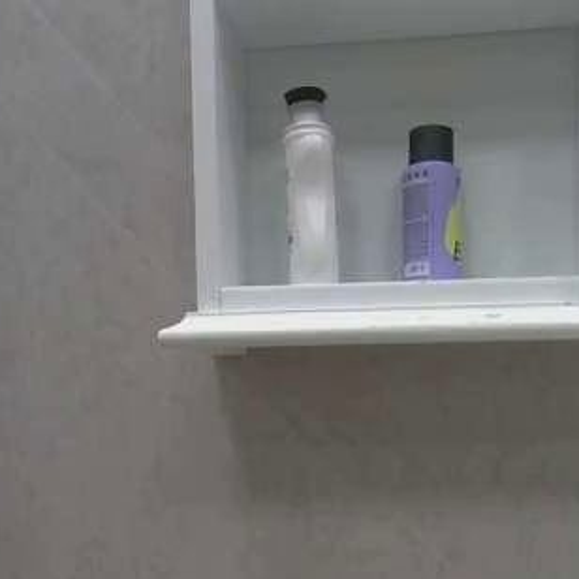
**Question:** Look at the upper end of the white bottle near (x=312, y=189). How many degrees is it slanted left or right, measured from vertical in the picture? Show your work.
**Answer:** Ends: upper (x=304, y=87); lower (x=318, y=283)
Result: 4 deg left.

